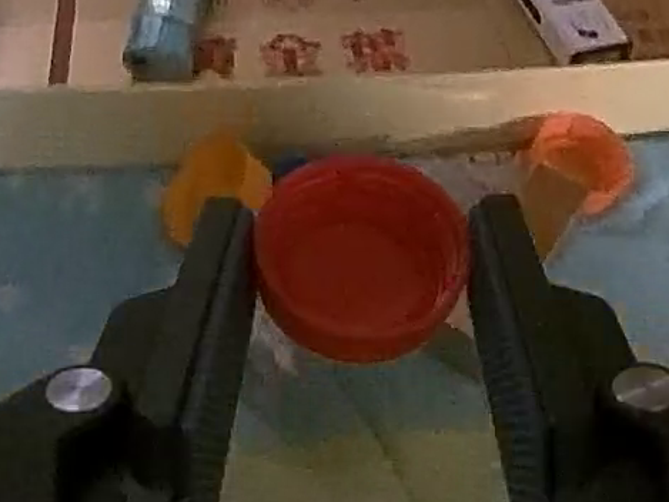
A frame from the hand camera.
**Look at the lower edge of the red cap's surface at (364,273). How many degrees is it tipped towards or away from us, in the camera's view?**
Towards us by 10°

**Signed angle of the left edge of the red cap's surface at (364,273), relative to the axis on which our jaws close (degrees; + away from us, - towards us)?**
-5

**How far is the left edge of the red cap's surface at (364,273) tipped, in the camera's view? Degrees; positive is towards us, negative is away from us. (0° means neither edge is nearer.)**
6

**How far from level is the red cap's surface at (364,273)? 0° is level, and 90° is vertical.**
24°

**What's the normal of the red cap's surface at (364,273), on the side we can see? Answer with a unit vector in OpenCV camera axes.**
[0.08, -0.20, -0.98]

